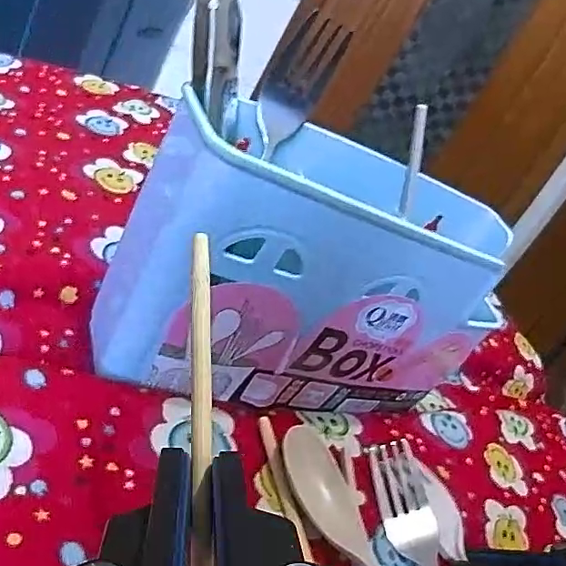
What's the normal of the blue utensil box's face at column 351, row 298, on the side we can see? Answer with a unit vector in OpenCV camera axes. (0.30, 0.66, -0.69)
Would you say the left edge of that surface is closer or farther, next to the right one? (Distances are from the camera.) Closer
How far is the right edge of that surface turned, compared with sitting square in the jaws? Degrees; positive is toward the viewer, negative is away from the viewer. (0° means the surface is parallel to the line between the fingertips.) -12
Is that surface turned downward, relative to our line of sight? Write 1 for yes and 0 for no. 1
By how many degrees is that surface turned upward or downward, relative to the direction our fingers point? 31° downward
